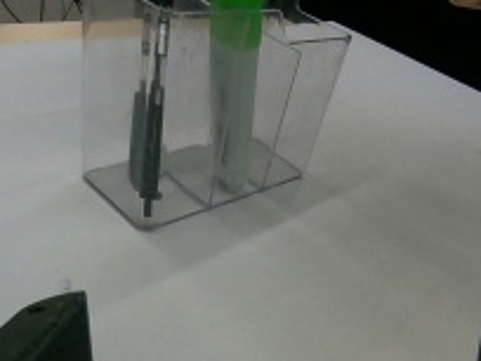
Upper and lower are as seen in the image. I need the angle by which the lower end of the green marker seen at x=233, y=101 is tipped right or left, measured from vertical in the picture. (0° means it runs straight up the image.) Left by 1°
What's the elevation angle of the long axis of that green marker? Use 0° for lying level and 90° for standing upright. 75°
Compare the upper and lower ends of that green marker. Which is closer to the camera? Upper
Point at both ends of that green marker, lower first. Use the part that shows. x=231, y=192 and x=234, y=0
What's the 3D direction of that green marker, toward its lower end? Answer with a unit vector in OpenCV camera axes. (-0.02, 0.75, 0.66)
